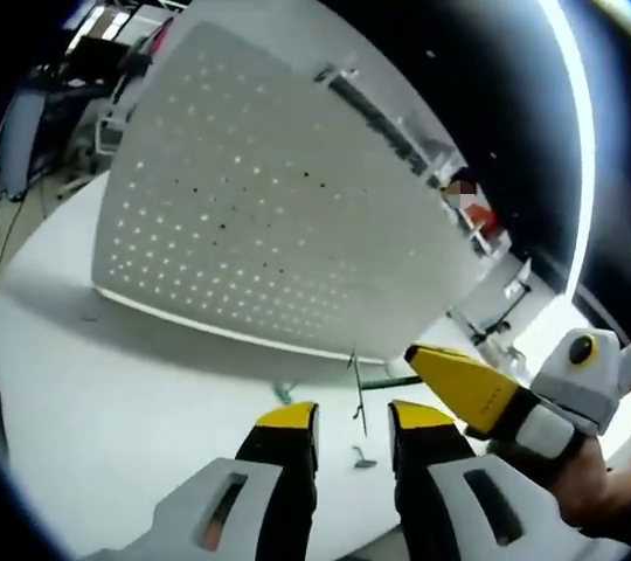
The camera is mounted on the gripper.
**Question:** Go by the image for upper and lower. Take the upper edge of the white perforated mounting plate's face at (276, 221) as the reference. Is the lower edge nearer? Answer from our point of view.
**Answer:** No.

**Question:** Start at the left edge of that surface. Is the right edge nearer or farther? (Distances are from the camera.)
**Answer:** Farther.

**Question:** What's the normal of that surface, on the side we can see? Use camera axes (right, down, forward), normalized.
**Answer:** x=0.27, y=0.62, z=-0.73

